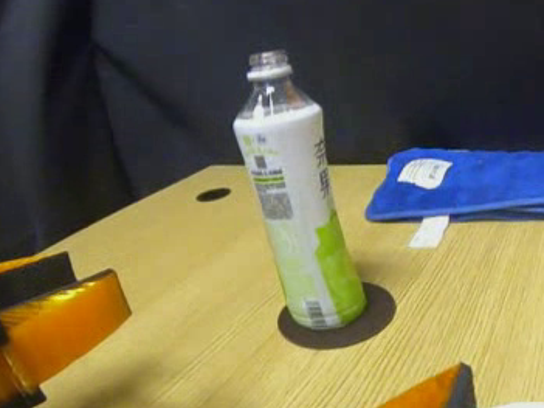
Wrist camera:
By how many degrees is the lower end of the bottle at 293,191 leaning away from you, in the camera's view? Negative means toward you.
18
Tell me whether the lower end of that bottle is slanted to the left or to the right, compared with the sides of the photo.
to the right
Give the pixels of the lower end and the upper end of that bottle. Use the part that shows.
335,328 and 267,51
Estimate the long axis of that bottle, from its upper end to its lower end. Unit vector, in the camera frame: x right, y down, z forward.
[0.22, 0.93, 0.30]
